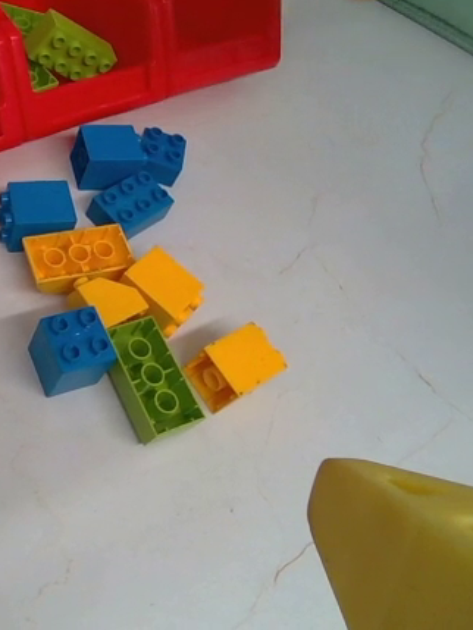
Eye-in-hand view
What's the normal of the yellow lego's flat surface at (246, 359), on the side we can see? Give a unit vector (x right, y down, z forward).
[0.48, -0.47, -0.74]
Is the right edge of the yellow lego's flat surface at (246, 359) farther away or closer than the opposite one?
farther away
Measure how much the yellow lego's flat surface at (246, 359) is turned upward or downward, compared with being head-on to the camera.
upward by 28°
